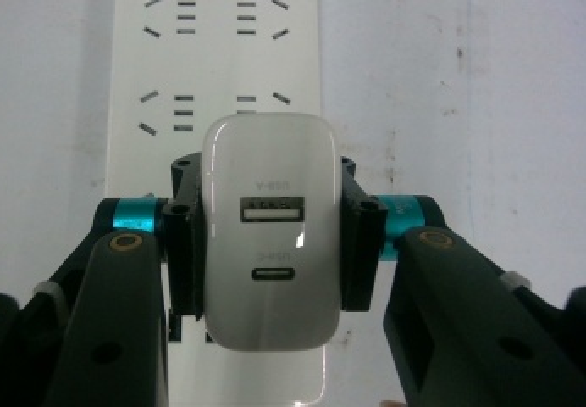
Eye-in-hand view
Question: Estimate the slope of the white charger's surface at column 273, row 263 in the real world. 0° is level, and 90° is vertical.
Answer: 11°.

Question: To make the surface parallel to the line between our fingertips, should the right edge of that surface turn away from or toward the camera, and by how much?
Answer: Turn it 1° away from the camera.

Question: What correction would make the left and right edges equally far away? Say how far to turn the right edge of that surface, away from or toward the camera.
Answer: Turn it 6° toward the camera.

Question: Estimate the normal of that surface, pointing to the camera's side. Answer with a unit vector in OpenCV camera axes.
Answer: x=0.15, y=0.05, z=-0.99

